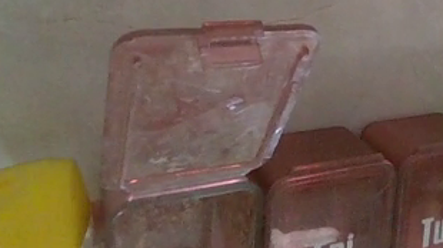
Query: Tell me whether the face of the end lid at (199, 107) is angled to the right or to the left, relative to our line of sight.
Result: Right
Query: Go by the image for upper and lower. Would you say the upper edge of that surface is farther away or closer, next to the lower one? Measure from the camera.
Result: Closer
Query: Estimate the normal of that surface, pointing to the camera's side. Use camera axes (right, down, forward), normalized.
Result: x=0.18, y=0.63, z=-0.76
